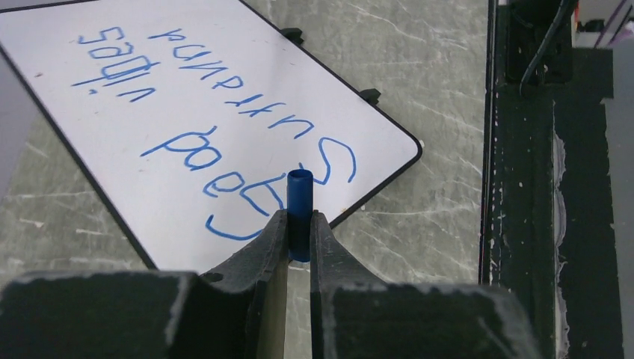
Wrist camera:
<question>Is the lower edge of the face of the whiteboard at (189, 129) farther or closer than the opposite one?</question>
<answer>closer</answer>
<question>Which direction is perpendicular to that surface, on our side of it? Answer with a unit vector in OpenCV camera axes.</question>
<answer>[0.22, -0.60, -0.77]</answer>
